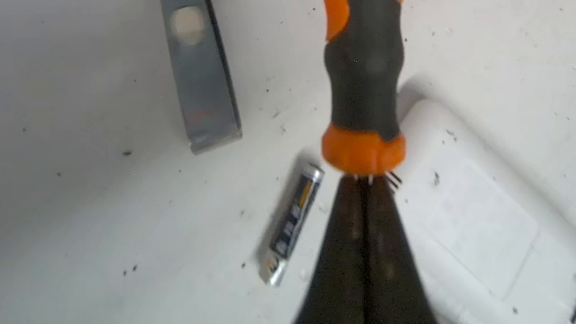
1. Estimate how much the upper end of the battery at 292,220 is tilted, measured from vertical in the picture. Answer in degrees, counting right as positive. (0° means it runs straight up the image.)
23
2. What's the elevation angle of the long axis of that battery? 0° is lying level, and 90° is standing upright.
4 deg
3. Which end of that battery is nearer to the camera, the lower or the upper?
Upper
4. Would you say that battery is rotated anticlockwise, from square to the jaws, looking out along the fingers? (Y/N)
N
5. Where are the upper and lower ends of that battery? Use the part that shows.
315,165 and 265,283
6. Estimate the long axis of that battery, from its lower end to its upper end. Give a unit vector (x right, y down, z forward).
(0.43, -0.89, -0.18)
